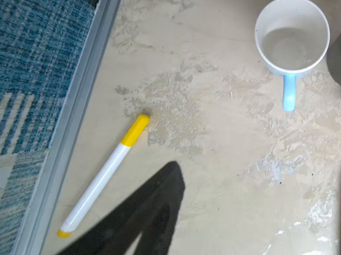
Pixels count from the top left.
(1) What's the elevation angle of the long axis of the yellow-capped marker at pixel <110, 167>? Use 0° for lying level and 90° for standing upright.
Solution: 0°.
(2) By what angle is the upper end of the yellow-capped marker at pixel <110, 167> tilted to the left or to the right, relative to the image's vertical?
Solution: To the right by 35°.
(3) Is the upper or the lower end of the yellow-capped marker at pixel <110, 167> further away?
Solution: The lower end.
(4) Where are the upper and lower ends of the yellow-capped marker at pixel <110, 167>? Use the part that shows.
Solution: <146, 115> and <60, 237>
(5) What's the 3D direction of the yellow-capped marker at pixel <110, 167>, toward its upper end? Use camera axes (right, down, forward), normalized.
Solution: (0.50, -0.84, -0.23)
